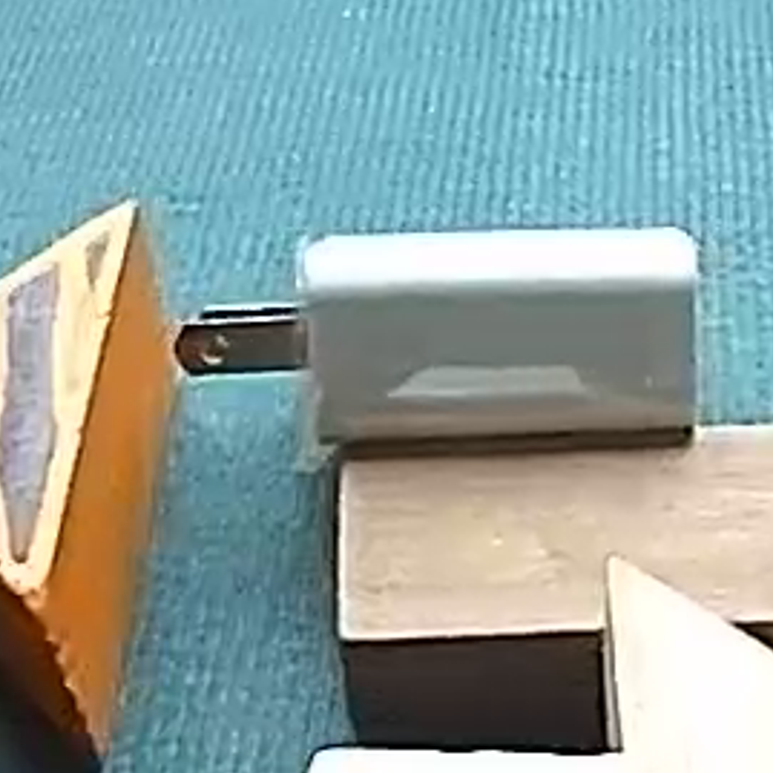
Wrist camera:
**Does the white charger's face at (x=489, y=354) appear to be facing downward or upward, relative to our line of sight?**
downward

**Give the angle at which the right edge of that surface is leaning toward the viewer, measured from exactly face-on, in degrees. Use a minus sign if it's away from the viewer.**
0

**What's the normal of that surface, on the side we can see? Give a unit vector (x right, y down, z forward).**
[-0.06, 0.21, -0.98]

